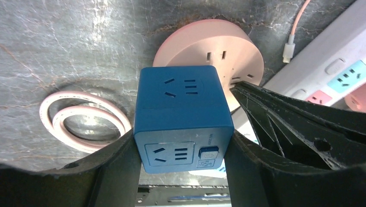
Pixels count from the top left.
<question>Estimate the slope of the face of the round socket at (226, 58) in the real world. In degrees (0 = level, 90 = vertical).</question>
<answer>4°</answer>
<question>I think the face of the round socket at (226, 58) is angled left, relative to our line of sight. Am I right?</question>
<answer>no</answer>
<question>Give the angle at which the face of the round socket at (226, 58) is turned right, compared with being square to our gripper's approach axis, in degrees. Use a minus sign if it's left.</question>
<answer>11</answer>
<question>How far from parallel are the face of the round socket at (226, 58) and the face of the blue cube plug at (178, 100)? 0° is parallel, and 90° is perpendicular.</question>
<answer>88°</answer>
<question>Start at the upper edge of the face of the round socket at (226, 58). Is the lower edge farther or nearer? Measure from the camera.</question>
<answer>farther</answer>
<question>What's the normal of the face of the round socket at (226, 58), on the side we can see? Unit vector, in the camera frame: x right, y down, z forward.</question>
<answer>(0.19, 0.71, -0.68)</answer>
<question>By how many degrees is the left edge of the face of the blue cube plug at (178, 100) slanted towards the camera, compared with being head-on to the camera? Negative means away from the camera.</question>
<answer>0</answer>
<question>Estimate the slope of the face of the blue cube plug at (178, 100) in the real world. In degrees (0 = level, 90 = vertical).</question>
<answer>87°</answer>
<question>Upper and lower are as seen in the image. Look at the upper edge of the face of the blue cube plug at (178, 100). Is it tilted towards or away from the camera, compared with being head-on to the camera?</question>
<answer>away from the camera</answer>
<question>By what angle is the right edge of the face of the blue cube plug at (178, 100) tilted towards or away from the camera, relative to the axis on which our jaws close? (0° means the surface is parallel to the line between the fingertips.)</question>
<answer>away from the camera by 2°</answer>
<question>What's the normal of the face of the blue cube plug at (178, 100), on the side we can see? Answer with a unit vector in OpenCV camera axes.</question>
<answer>(0.02, -0.67, -0.75)</answer>
